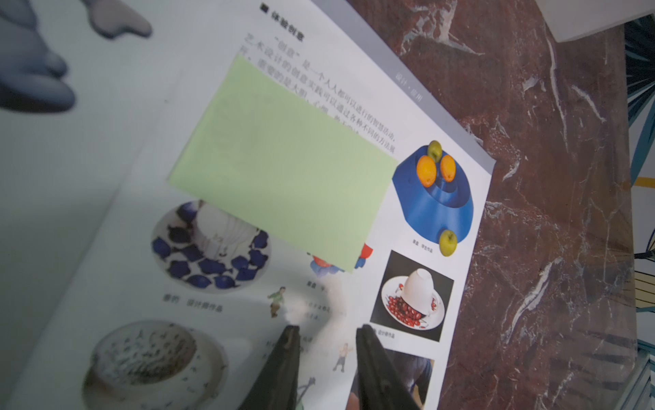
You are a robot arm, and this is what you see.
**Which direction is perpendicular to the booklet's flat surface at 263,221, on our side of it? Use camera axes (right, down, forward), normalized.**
[0.48, -0.01, -0.88]

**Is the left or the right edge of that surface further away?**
right

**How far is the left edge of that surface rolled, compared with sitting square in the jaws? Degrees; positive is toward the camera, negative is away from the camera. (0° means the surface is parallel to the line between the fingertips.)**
28

